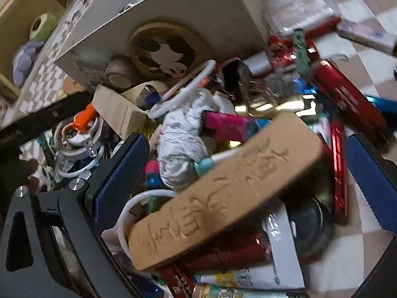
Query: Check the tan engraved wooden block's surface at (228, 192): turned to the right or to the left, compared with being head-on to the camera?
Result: left
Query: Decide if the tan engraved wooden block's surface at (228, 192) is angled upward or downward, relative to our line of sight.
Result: up
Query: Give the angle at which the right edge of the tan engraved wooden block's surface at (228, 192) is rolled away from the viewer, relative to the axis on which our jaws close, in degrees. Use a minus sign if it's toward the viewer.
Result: -28
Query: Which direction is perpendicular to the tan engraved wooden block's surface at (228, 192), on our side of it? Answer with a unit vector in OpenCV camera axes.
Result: [-0.61, -0.41, -0.68]
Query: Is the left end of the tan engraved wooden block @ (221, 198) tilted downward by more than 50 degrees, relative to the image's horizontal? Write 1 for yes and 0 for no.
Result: 0
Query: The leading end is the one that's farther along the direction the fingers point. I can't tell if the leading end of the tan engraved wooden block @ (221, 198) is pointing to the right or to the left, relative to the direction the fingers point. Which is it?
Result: right
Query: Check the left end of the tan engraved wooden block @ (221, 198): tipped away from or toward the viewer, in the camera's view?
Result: away
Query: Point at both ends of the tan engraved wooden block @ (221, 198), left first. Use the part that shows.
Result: (126, 256) and (309, 126)
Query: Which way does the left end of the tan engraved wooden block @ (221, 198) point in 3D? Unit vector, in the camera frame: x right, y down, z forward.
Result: [-0.74, 0.61, 0.29]
